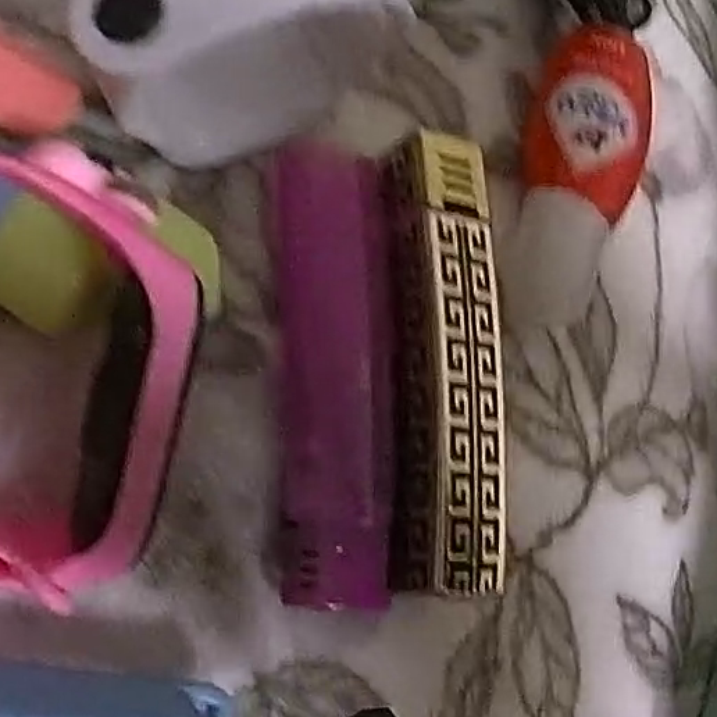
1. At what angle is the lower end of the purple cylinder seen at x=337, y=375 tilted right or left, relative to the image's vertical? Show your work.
Ends: lower x=336, y=611; upper x=320, y=141
Result: 2° right
